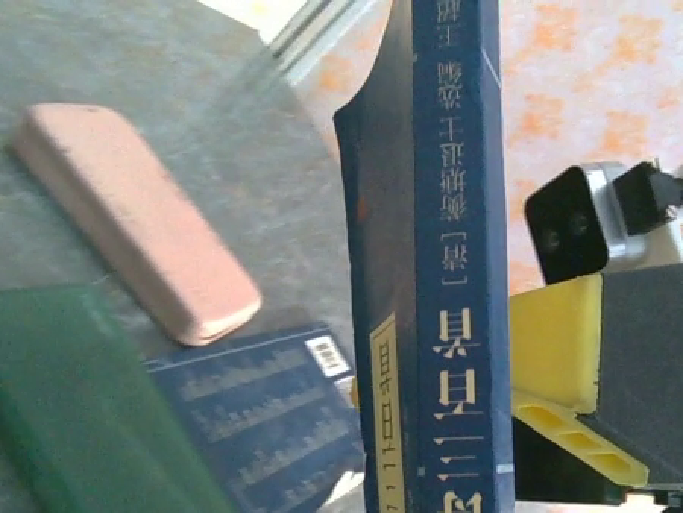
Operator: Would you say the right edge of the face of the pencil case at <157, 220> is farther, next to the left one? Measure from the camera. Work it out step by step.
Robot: Normal (right, down, forward): x=0.65, y=-0.56, z=-0.51
Result: yes
